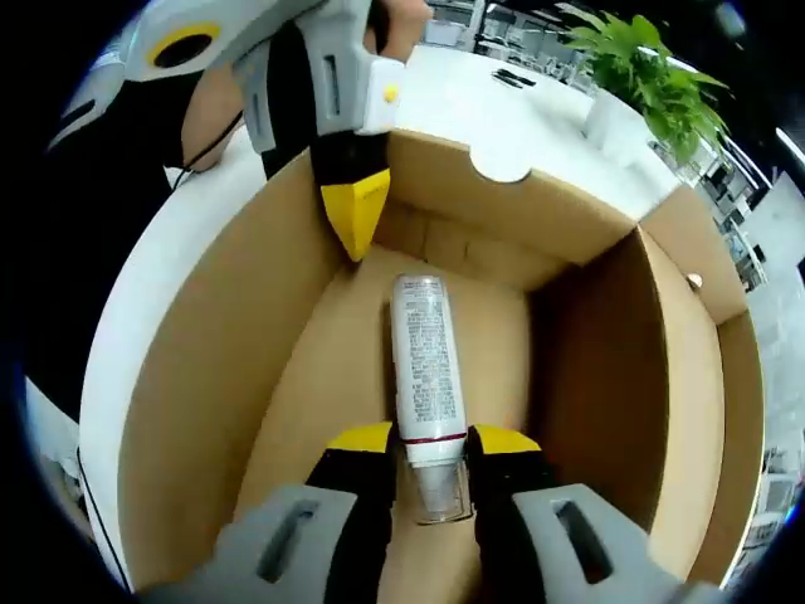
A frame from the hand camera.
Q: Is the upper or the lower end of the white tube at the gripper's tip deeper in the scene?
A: the upper end
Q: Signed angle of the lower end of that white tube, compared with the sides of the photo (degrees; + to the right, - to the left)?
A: 6
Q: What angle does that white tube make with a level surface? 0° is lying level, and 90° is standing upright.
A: 1 degree
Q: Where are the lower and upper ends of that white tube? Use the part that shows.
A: 442,521 and 418,274
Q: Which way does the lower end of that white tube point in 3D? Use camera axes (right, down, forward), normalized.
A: [0.05, 0.87, -0.49]
